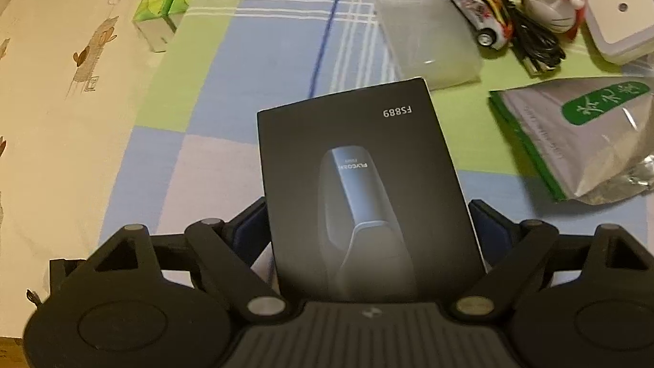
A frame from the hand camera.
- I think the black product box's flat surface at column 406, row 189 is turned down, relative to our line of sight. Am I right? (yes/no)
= No.
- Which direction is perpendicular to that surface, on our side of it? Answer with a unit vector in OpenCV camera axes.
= [-0.14, -0.33, -0.93]
